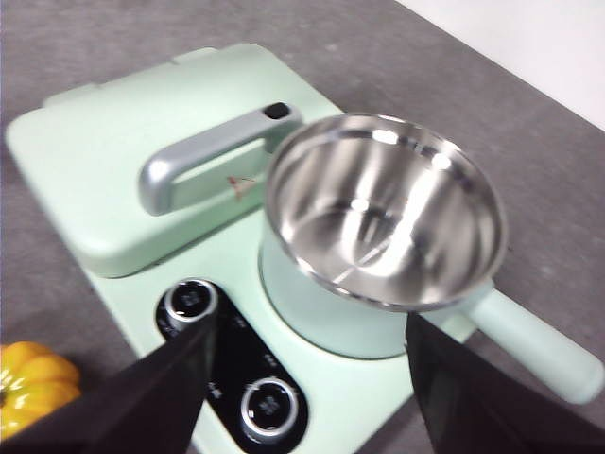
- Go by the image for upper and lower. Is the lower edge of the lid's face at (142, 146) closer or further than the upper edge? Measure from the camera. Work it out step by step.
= Normal (right, down, forward): x=0.11, y=-0.58, z=-0.81
Result: Closer.
